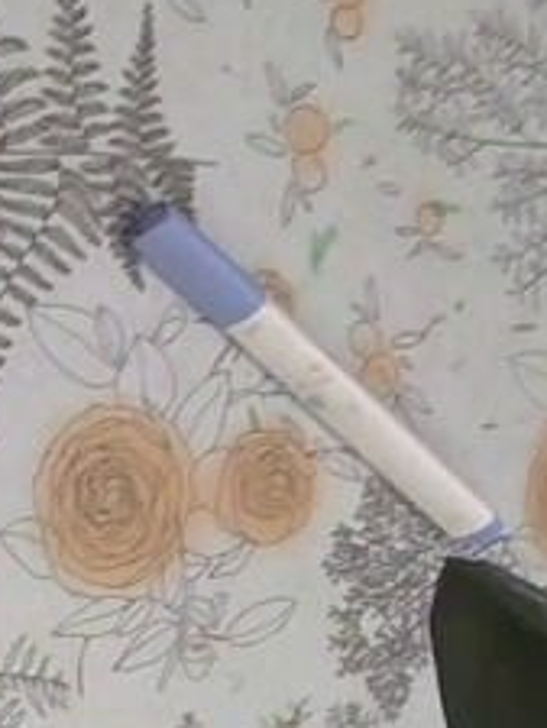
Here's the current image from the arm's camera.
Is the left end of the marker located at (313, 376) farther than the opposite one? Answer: No.
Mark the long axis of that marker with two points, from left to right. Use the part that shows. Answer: (138, 214) and (493, 545)
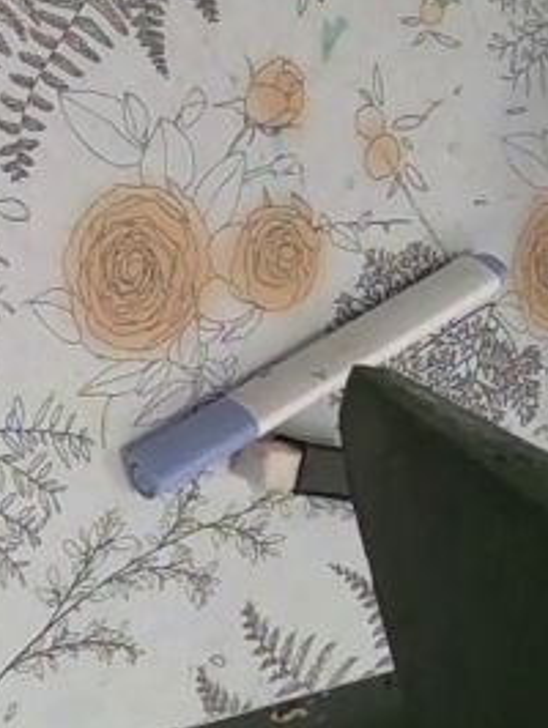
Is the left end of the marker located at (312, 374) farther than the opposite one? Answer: No.
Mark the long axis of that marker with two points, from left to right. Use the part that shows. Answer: (131, 481) and (501, 260)
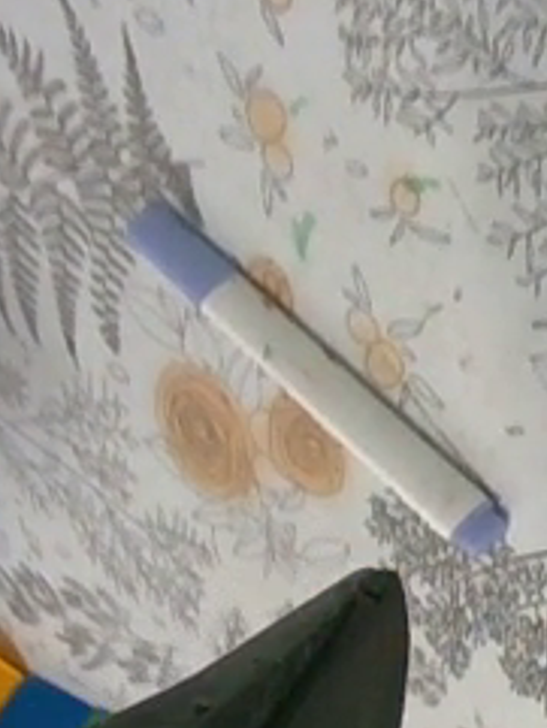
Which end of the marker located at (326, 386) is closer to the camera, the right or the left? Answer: Right.
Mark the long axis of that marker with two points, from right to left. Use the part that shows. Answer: (499, 548) and (140, 213)
